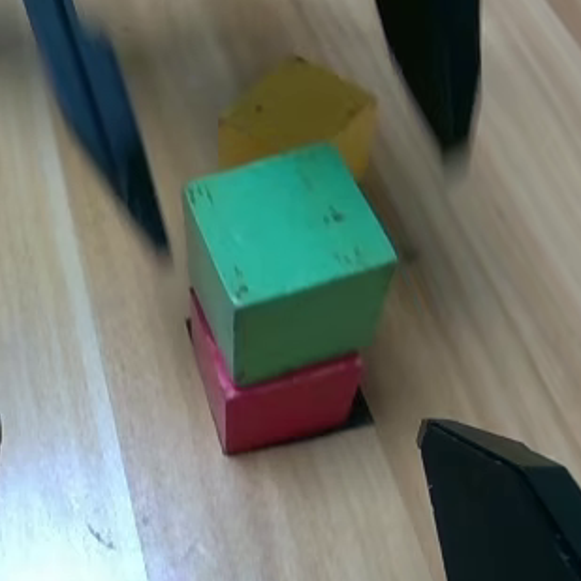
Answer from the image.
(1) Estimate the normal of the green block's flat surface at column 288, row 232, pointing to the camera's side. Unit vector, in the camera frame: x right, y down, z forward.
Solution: (0.08, -0.60, -0.80)
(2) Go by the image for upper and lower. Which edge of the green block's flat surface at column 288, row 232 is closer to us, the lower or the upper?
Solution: lower
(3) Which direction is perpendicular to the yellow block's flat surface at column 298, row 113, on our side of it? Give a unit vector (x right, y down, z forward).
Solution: (0.03, -0.57, -0.82)
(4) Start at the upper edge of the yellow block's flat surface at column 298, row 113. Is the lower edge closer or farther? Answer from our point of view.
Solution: closer
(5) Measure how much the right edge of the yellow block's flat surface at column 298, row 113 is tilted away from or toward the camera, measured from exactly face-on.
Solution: 1° away
